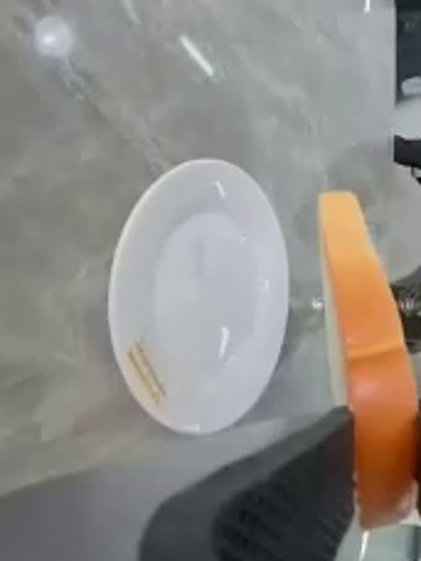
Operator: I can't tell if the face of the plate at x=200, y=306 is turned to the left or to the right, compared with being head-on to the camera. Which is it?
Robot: right
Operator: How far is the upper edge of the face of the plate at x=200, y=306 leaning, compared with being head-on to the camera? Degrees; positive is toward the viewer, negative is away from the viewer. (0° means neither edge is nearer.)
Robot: 5
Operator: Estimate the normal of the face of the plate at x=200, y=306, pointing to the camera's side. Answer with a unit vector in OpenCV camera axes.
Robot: [0.75, 0.02, -0.66]
